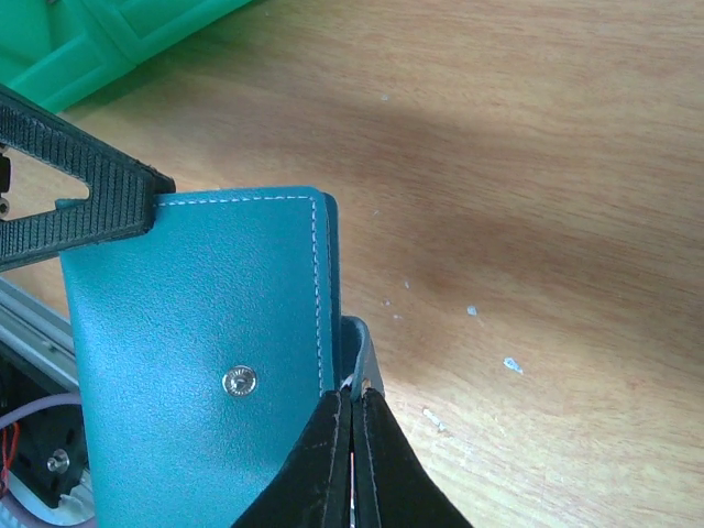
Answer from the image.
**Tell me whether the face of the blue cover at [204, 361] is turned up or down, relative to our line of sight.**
Down.

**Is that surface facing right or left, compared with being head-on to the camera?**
Left.

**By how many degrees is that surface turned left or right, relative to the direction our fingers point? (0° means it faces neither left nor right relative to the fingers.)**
6 degrees left.

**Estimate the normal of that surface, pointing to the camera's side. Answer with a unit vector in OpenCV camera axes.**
[-0.09, 0.10, -0.99]

